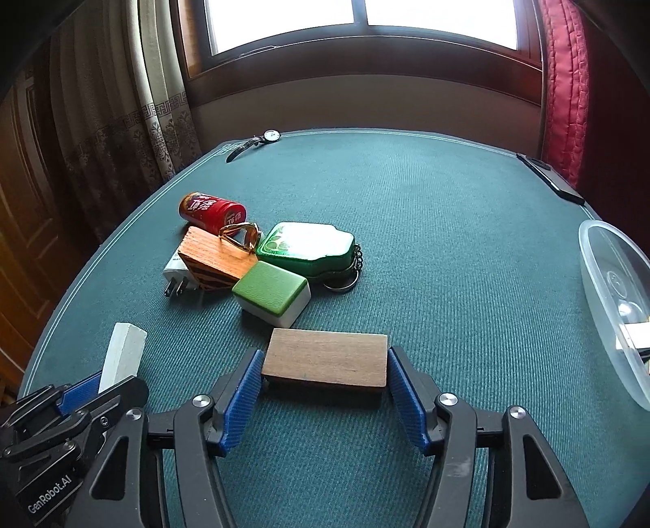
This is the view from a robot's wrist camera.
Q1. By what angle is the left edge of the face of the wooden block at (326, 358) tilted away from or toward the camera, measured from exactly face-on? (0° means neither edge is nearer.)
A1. 6 degrees away

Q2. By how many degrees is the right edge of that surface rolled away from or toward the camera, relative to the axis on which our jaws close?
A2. 6 degrees toward

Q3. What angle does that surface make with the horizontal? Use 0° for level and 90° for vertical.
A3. 2 degrees

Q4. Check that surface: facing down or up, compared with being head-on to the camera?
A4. Up

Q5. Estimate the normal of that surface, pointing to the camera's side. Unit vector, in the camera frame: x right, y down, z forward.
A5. (-0.10, -0.69, -0.72)

